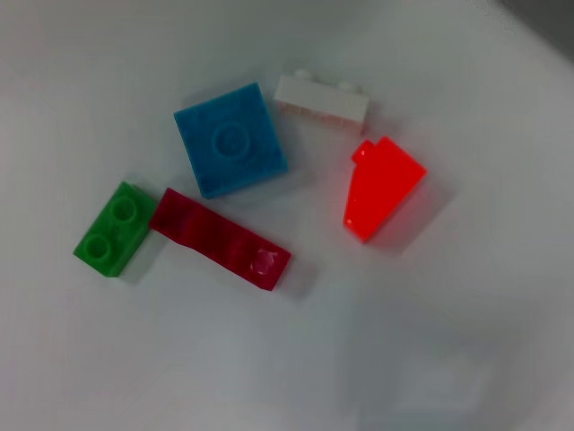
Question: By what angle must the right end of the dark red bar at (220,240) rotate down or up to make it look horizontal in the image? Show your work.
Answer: Ends: right (280,276); left (158,204)
Result: Turn it 31° up

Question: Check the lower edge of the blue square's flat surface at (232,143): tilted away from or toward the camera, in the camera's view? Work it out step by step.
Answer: Normal (right, down, forward): [-0.09, -0.09, -0.99]
Result: Toward the camera

